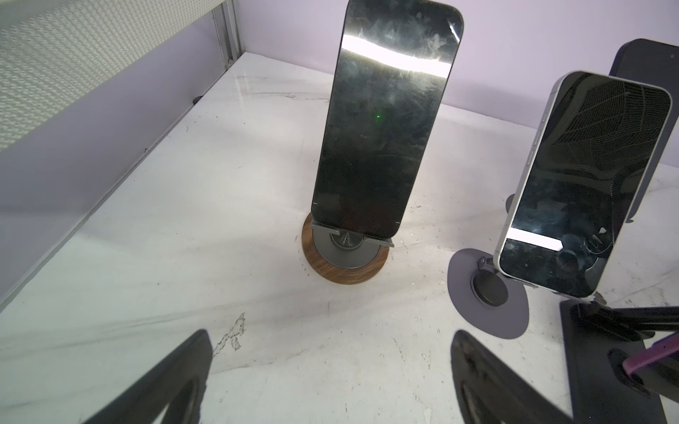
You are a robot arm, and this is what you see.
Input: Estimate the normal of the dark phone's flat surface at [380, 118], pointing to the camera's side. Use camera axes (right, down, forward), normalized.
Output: (-0.06, 0.37, -0.93)
